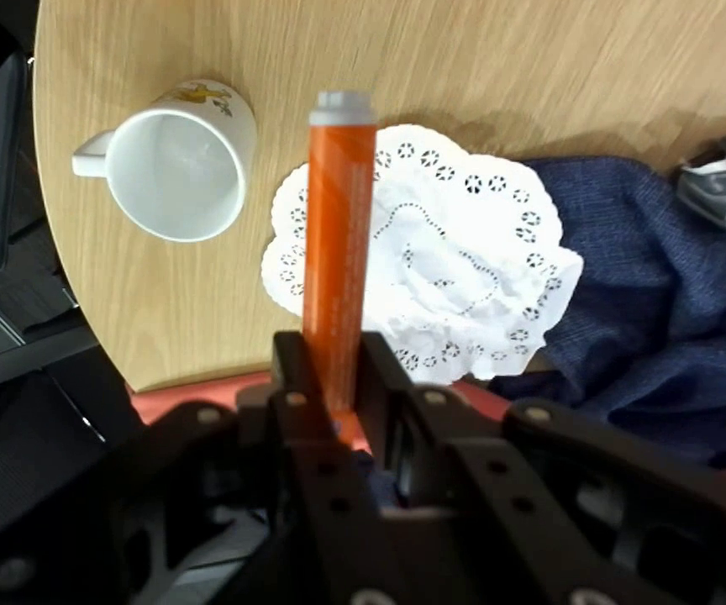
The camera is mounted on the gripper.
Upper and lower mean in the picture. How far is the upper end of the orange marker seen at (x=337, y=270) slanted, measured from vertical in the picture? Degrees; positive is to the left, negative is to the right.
-2

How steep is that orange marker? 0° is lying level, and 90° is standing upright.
23 degrees

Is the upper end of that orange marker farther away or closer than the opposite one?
closer

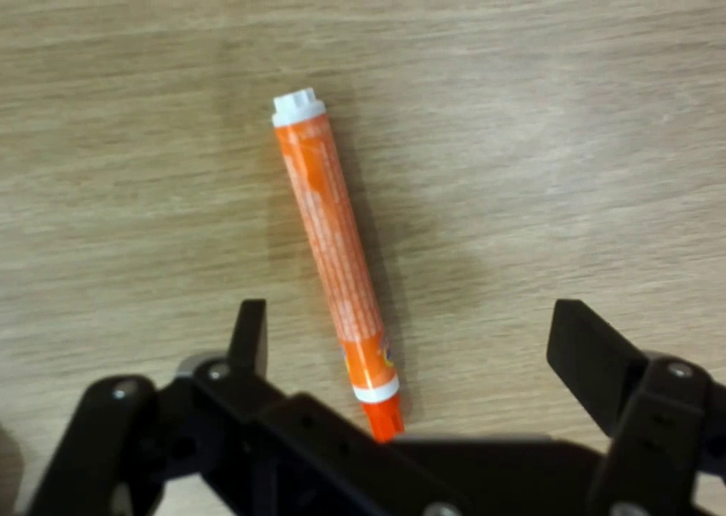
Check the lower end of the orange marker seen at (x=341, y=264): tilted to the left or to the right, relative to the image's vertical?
to the right

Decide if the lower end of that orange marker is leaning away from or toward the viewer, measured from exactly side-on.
away from the viewer

